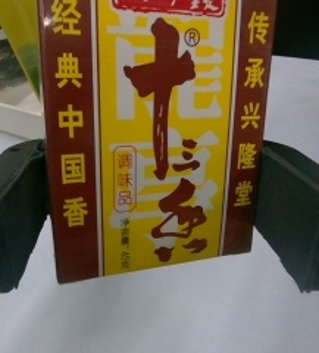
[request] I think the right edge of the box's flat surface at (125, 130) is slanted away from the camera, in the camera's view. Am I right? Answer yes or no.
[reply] Yes
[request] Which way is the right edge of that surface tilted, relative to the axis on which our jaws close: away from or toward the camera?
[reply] Away
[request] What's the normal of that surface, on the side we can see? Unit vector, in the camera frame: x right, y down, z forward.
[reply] [0.33, 0.23, -0.91]
